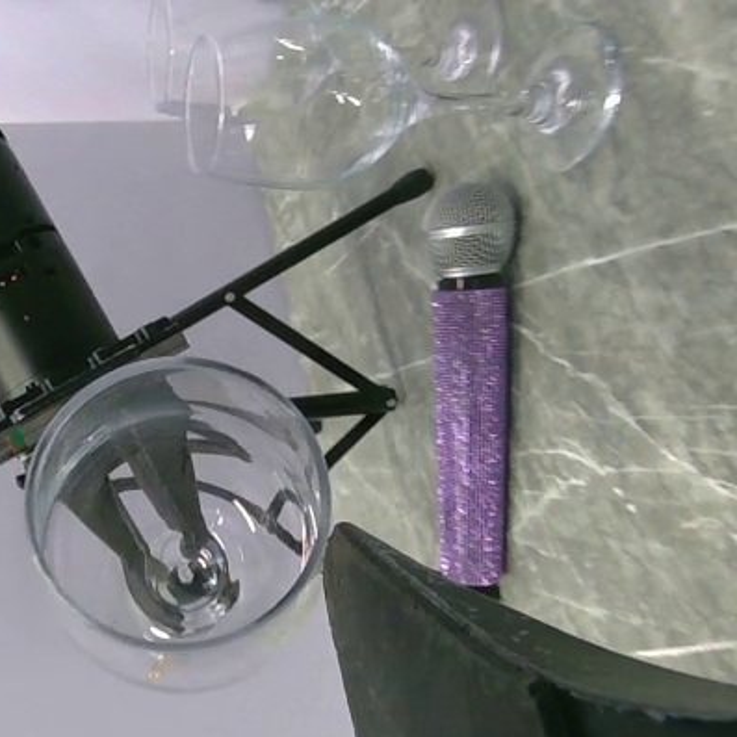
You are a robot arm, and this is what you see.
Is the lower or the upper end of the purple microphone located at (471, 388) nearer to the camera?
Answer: The upper end.
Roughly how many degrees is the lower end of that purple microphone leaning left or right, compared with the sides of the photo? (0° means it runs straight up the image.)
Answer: 1 deg left.
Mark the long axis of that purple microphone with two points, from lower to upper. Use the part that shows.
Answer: (468, 585) and (473, 183)
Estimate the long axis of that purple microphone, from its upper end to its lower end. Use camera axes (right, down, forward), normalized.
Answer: x=0.04, y=0.99, z=0.16
